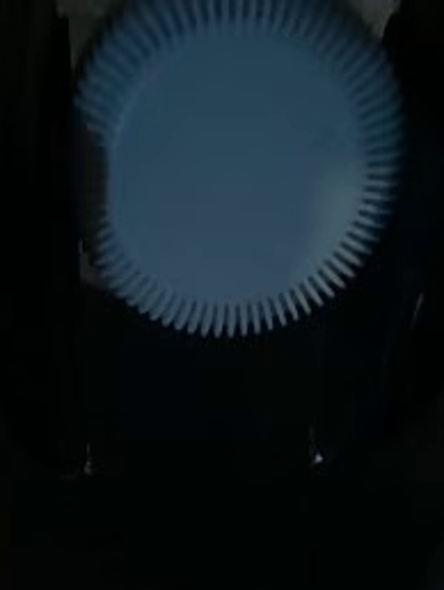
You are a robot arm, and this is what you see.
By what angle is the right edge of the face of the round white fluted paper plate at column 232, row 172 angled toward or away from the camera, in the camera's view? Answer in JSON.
{"direction": "none", "degrees": 0}
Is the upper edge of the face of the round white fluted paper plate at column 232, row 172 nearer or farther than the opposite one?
Nearer
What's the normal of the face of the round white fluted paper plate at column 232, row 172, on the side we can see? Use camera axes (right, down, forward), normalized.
[-0.02, 0.43, -0.90]
